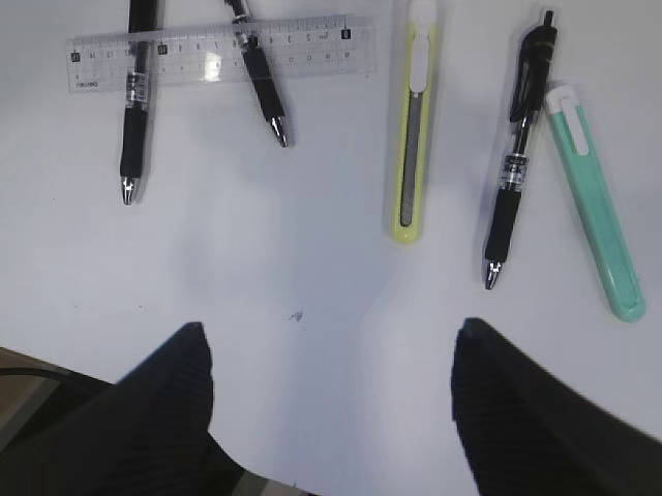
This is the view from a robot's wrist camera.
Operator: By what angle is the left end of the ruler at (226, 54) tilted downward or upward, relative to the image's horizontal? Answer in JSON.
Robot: {"direction": "down", "degrees": 5}
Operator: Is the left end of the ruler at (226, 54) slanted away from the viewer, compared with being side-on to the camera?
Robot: yes
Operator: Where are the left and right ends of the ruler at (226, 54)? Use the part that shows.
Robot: (64, 67) and (373, 41)
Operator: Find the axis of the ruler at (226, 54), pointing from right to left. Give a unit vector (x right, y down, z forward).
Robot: x=-0.98, y=0.02, z=0.17
